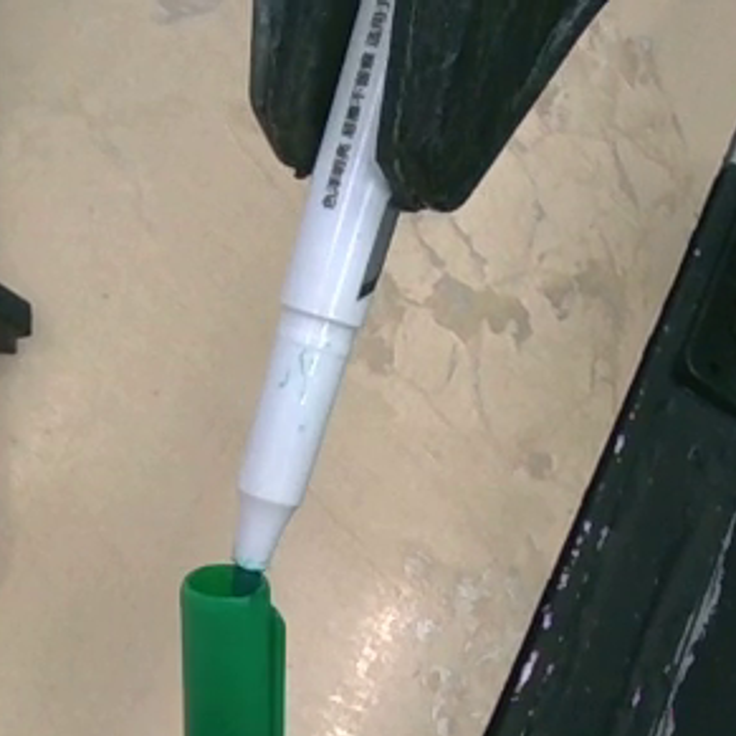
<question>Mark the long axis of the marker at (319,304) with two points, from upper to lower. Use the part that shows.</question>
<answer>(391,0) and (256,571)</answer>
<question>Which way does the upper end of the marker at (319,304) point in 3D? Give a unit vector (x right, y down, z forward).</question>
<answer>x=0.24, y=-0.96, z=-0.13</answer>
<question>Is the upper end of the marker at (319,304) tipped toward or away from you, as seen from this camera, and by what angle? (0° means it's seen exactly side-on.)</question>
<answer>5 degrees toward me</answer>
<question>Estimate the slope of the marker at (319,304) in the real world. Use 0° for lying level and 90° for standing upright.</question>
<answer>38 degrees</answer>
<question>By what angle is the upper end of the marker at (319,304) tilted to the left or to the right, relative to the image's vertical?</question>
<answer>13 degrees to the right</answer>
